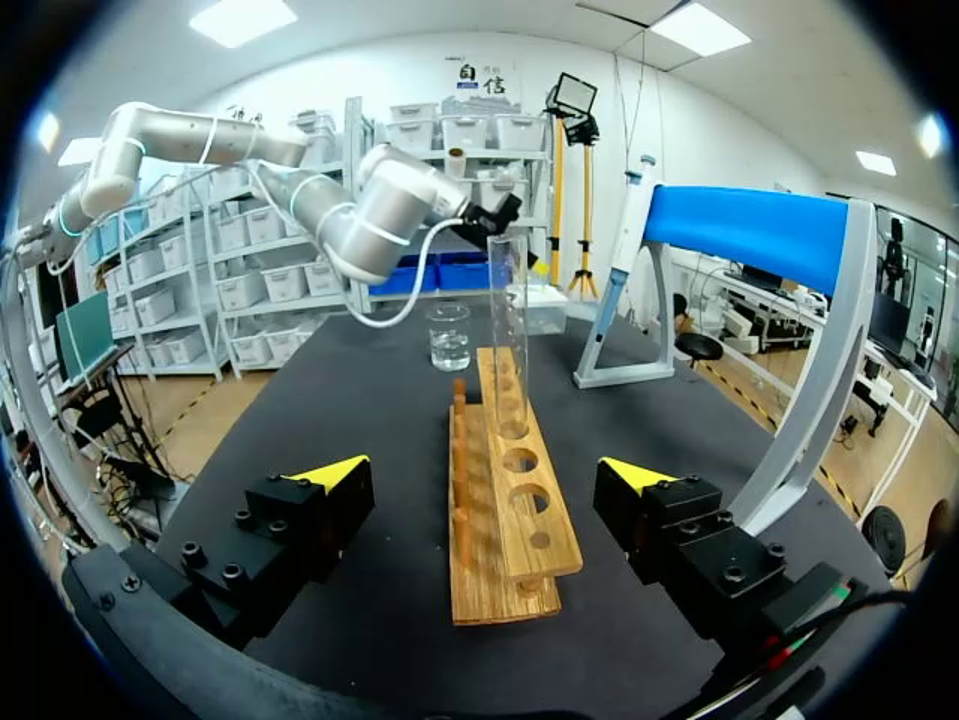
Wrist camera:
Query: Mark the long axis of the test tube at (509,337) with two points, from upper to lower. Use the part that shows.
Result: (506,236) and (510,438)
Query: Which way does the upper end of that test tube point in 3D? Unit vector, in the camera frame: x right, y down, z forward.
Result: [-0.05, -0.92, -0.38]
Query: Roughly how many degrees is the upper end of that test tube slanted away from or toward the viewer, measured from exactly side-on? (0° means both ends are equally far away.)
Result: 21 deg toward
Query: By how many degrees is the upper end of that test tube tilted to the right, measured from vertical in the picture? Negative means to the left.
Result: -1
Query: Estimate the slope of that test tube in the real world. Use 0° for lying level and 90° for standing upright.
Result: 86 deg
